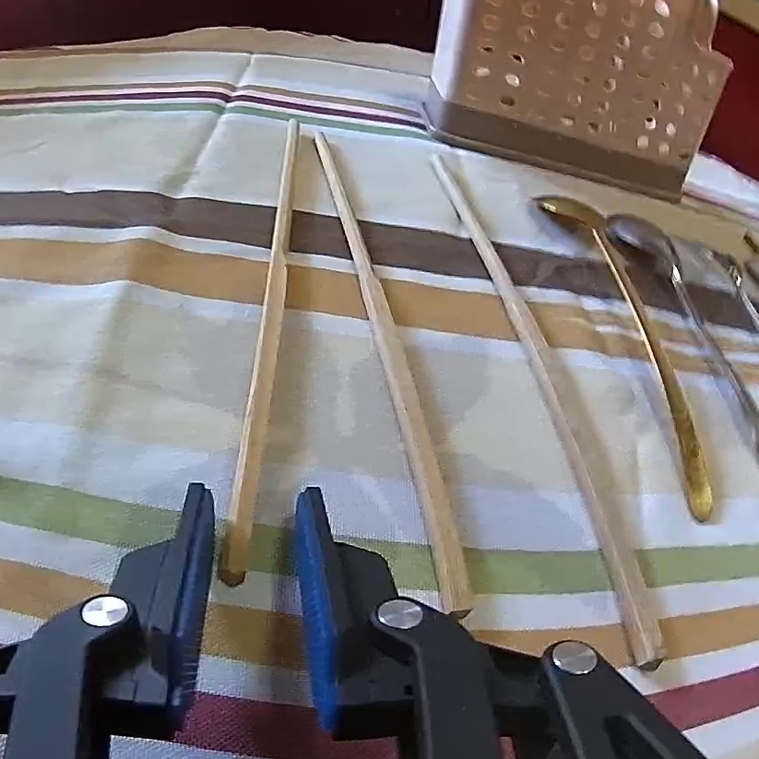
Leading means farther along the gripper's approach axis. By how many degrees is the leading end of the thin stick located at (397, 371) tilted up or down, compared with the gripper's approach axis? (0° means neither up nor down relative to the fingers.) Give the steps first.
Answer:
Ends: upper (316, 131); lower (460, 616)
Axis, lower to upper (right, down, forward): (-0.20, -0.75, 0.63)
Fingers: (-0.22, -0.29, 0.93)
Result: up by 32 degrees
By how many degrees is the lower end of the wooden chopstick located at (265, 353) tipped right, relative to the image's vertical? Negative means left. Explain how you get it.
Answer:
Ends: lower (233, 586); upper (295, 120)
Result: -8
